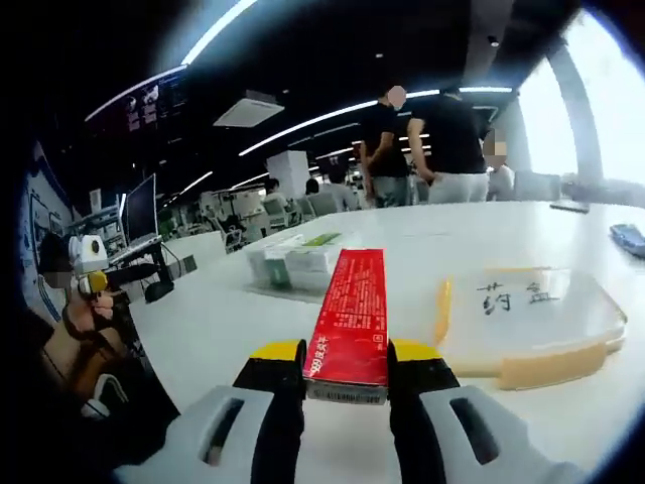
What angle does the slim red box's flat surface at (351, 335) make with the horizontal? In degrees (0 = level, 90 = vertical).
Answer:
11 degrees
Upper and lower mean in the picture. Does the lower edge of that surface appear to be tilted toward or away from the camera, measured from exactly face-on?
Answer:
Toward
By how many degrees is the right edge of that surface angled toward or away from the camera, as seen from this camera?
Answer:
0 degrees
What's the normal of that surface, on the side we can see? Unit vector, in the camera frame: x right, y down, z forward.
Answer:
(-0.05, -0.92, -0.39)
